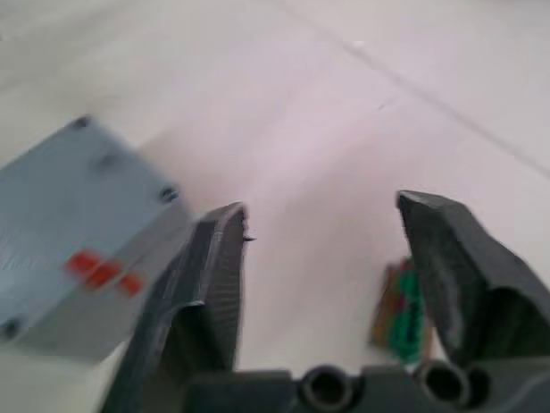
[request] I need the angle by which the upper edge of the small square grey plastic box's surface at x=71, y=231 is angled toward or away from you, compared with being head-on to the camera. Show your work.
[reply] Normal (right, down, forward): x=0.09, y=-0.47, z=-0.88
Result: 26° away from me
